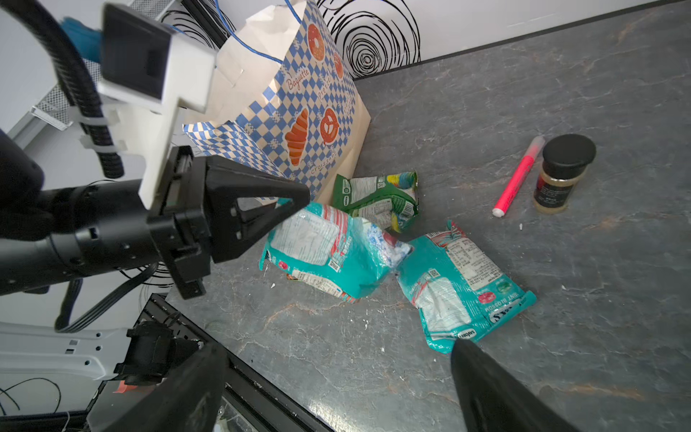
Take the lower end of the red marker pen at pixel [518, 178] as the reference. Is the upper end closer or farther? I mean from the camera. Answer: Farther.
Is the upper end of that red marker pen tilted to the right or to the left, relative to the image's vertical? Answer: Right.
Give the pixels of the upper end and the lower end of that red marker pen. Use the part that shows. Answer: [542, 136] and [496, 216]
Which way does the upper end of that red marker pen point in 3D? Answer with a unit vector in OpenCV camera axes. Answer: [0.58, -0.80, 0.15]
